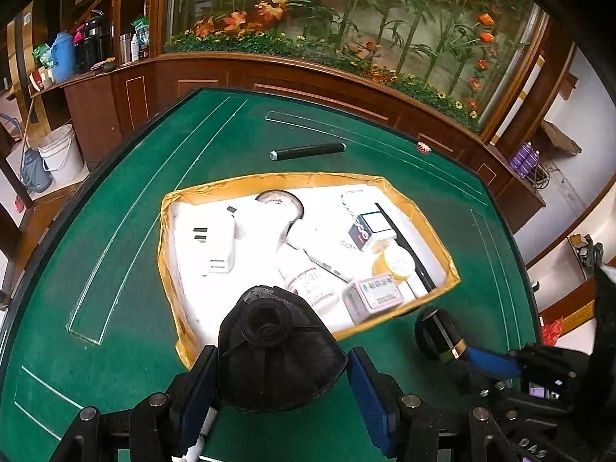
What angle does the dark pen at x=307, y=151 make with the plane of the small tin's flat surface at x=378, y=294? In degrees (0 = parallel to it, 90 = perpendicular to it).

1°

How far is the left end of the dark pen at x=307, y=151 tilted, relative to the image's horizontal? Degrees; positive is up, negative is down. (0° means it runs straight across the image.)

-8

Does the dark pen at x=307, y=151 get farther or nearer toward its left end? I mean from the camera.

Nearer

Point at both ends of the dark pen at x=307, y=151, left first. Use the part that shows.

x=269, y=157 and x=346, y=147

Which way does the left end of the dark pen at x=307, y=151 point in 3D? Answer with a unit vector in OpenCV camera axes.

[-0.80, 0.29, -0.52]

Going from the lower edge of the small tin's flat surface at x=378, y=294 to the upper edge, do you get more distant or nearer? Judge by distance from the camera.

More distant

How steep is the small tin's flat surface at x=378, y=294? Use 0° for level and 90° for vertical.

1°

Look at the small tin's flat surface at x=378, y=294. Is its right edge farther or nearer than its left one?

Farther

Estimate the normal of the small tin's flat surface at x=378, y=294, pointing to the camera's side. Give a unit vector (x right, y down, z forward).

[0.23, -0.64, -0.73]

